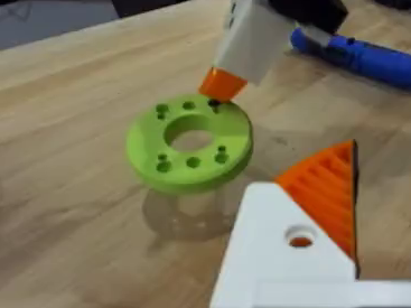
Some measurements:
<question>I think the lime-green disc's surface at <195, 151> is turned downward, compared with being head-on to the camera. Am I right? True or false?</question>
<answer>false</answer>
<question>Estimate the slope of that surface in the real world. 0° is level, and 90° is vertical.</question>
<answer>15°</answer>
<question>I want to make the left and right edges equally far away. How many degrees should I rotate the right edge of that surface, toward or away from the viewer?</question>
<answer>turn it 5° away from the viewer</answer>
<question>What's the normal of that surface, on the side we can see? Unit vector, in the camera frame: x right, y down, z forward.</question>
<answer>x=-0.06, y=-0.57, z=-0.82</answer>
